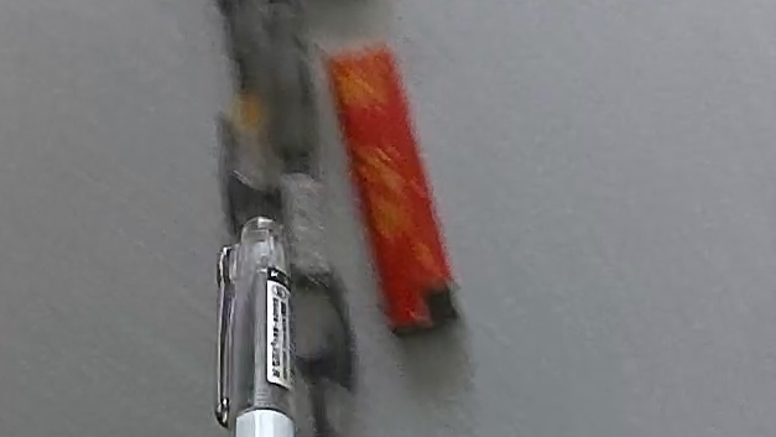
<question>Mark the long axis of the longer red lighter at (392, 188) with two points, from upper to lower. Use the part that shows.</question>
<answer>(355, 46) and (425, 332)</answer>
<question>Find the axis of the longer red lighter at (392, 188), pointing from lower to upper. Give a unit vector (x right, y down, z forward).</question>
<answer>(-0.23, -0.97, 0.07)</answer>
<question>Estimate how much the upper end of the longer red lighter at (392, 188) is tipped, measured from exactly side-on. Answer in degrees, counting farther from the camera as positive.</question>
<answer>7</answer>
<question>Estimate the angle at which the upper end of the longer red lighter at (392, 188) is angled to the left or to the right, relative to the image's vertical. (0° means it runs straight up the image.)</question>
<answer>14° left</answer>
